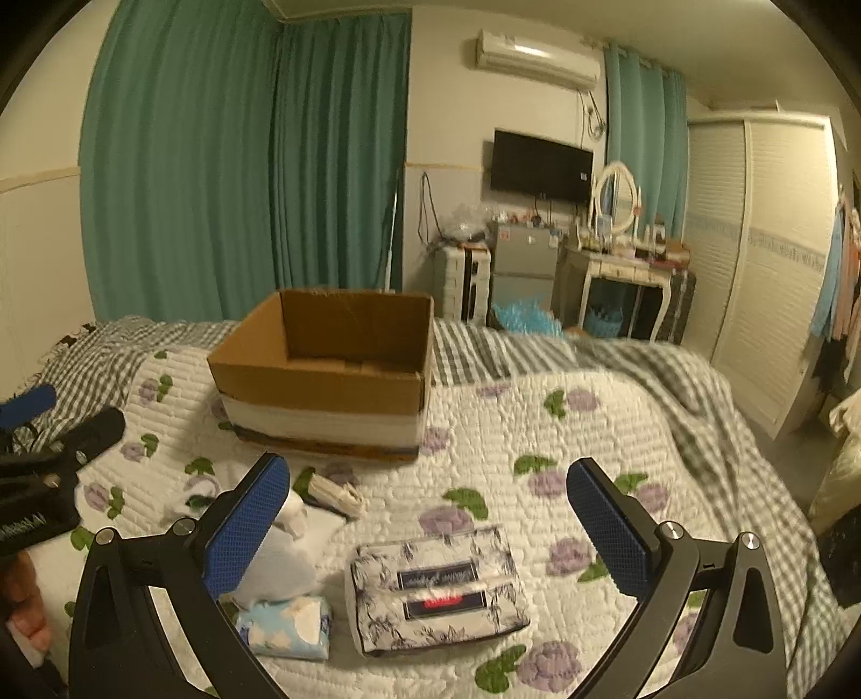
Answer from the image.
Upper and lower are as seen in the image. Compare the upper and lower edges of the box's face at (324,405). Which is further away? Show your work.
Normal (right, down, forward): (0.01, 0.49, -0.87)
Result: lower

